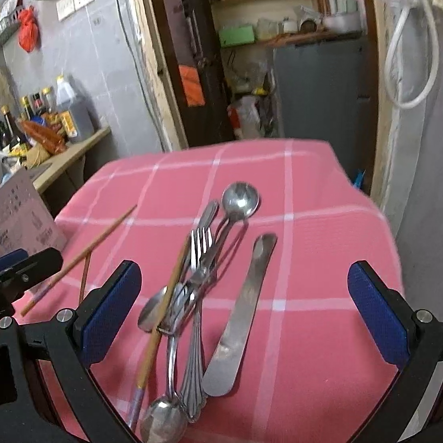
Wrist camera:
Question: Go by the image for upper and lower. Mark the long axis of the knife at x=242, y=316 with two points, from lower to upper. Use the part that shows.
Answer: x=213, y=397 and x=268, y=232

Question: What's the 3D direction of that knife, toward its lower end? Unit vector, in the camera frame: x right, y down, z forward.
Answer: [-0.33, 0.61, -0.72]

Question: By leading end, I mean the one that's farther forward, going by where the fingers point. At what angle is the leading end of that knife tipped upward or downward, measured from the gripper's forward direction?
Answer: Upward by 18°

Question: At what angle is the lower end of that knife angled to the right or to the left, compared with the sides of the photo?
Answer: To the left by 19°

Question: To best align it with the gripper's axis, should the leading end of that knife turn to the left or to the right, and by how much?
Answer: Turn it to the left by 17°

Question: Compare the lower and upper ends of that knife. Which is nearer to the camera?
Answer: The lower end

